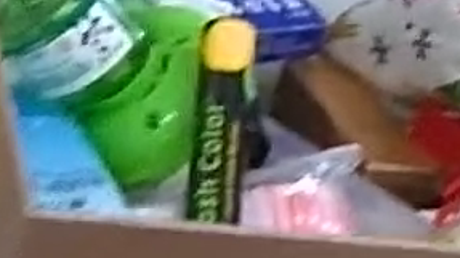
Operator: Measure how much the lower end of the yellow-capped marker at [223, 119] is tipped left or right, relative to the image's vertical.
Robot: left by 5°
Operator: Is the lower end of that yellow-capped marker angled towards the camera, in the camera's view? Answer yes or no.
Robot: yes
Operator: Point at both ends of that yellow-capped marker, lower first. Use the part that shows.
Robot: [213, 225] and [232, 14]
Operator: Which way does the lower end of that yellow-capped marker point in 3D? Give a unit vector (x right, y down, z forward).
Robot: (-0.08, 0.97, -0.24)
